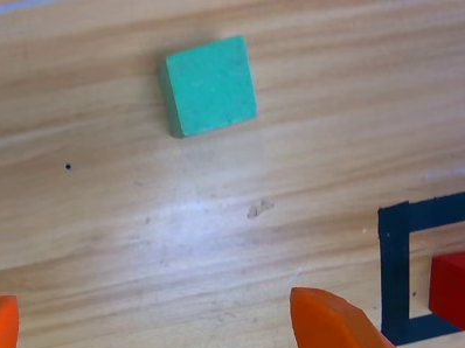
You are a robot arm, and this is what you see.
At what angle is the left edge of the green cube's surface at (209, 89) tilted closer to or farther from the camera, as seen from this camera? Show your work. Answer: Normal (right, down, forward): [0.25, 0.06, -0.97]
Result: Closer by 11°
